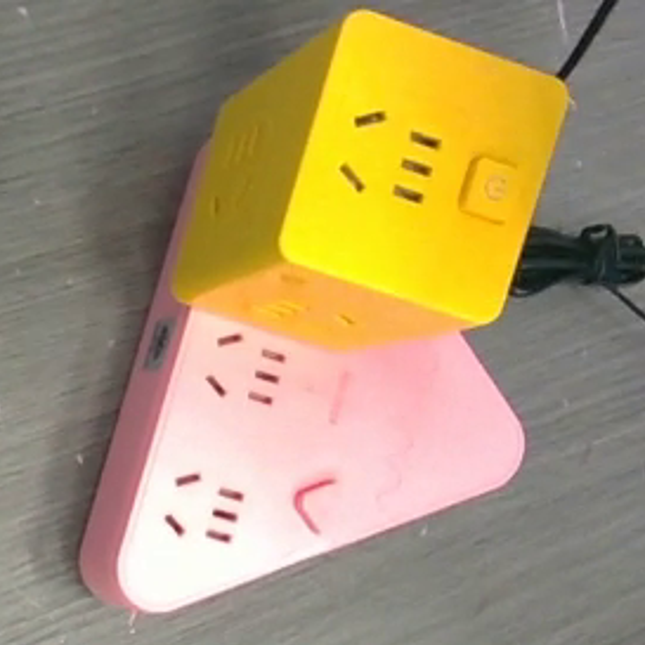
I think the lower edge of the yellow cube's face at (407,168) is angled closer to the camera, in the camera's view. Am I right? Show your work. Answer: Normal (right, down, forward): (0.51, -0.10, -0.85)
Result: Yes.
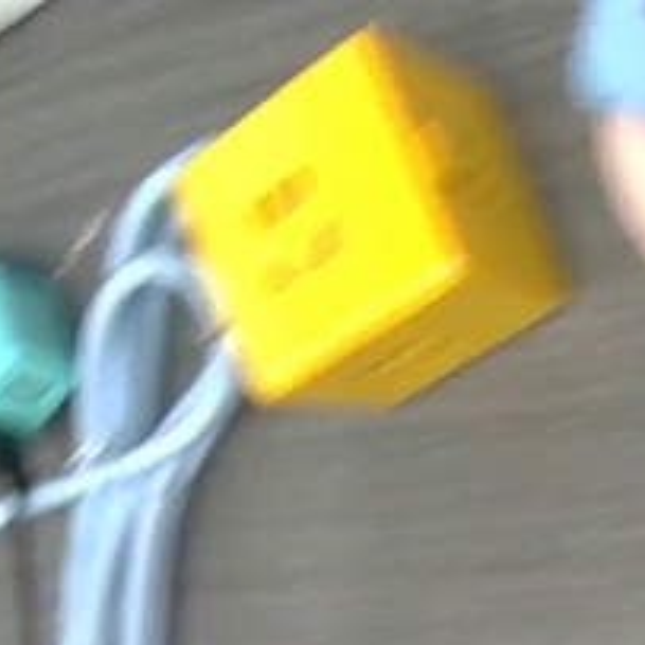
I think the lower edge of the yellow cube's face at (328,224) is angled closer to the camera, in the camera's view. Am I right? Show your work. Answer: Normal (right, down, forward): (-0.56, -0.09, -0.82)
Result: Yes.
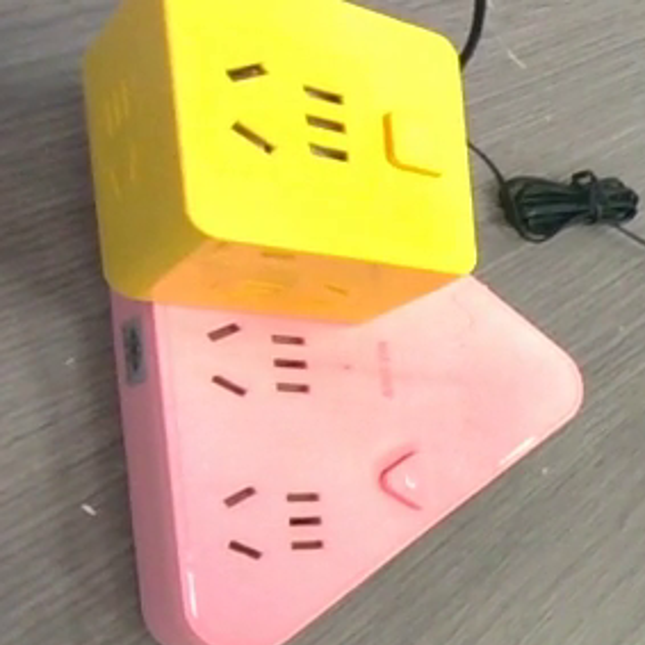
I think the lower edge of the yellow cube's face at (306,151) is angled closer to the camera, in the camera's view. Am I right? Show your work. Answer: Normal (right, down, forward): (0.36, -0.21, -0.91)
Result: Yes.
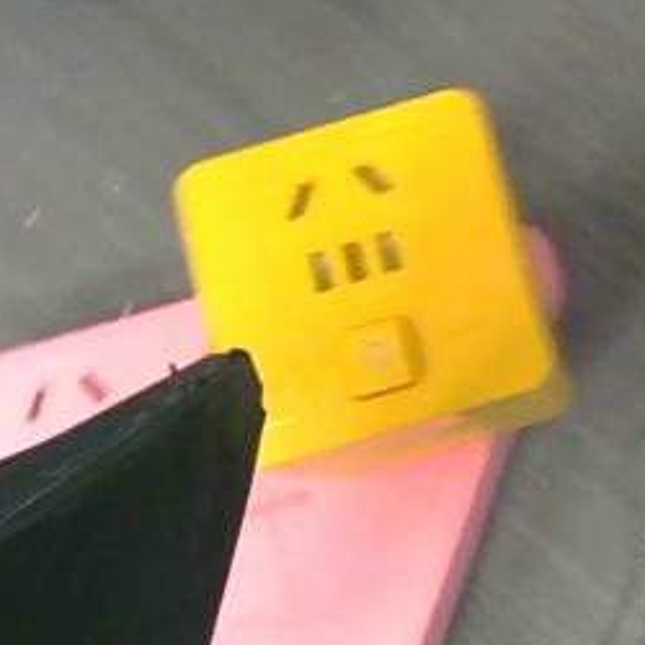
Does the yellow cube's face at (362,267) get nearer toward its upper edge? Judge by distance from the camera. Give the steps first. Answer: Normal (right, down, forward): (-0.27, -0.16, -0.95)
Result: No.
